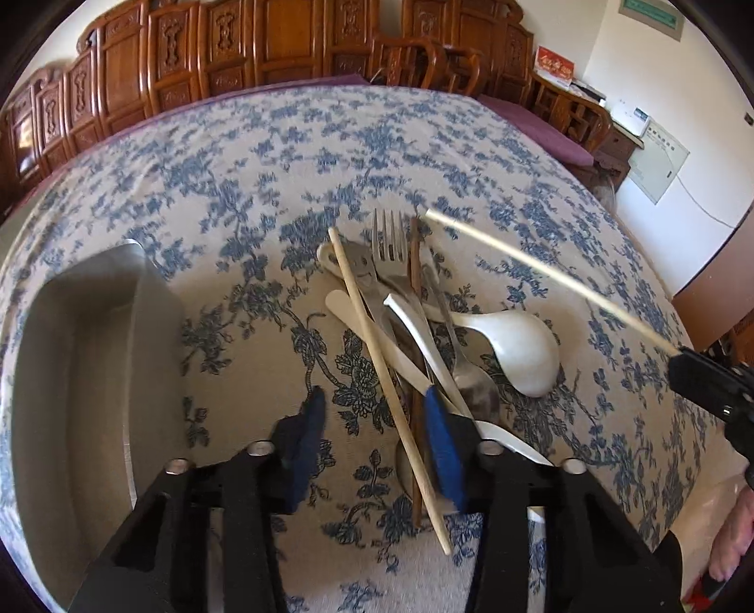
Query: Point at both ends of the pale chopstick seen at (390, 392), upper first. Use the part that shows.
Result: (330, 227) and (451, 554)
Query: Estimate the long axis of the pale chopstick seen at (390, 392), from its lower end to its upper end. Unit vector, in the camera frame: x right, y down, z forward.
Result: x=-0.32, y=-0.81, z=0.48
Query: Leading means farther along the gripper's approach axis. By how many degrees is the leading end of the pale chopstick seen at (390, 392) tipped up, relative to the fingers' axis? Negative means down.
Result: 46
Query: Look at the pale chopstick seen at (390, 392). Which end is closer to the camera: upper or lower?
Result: the lower end
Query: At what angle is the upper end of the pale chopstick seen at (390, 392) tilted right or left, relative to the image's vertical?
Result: left by 20°
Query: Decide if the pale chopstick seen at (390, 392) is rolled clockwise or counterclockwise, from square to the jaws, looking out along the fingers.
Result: counterclockwise
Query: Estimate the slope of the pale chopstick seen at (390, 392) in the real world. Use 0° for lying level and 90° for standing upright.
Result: 0°
